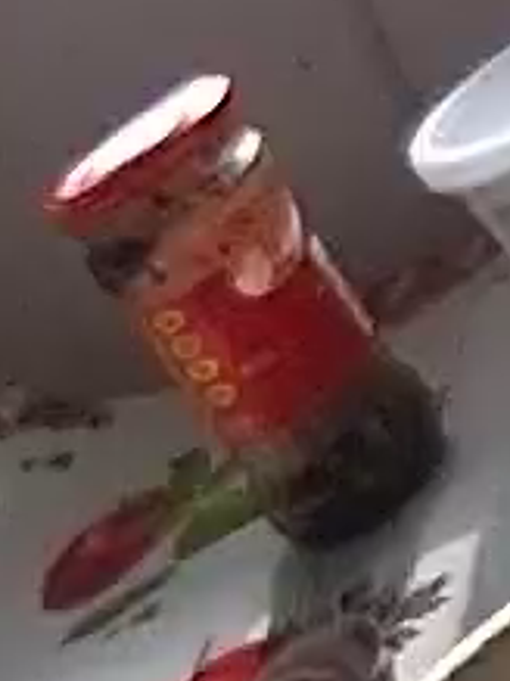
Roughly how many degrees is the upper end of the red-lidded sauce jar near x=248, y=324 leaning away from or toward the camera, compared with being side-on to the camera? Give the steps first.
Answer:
Ends: upper x=123, y=124; lower x=382, y=520
Axis, lower to upper (right, down, forward): (-0.56, -0.79, -0.27)
Result: 15° toward the camera.
